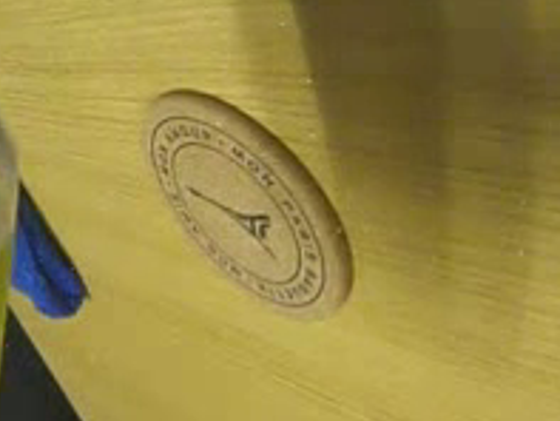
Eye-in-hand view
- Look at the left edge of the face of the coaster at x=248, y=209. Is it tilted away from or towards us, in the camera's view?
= away from us
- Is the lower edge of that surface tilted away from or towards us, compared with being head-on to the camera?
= away from us
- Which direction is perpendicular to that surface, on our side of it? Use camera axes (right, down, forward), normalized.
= (-0.61, 0.63, -0.48)
